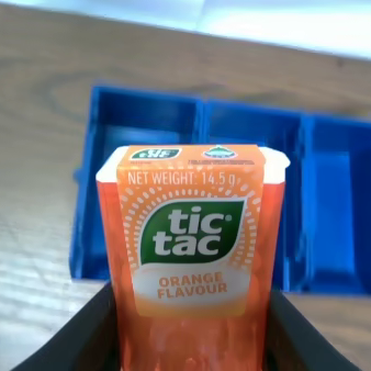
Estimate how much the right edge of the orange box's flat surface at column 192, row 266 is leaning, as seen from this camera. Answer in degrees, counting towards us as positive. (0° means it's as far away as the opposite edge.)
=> 0
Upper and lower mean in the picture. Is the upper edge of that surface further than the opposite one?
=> No
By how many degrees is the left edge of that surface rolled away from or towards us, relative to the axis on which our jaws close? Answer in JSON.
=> {"direction": "towards", "degrees": 3}
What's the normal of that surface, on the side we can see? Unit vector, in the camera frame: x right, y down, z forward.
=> [-0.01, 0.29, -0.96]
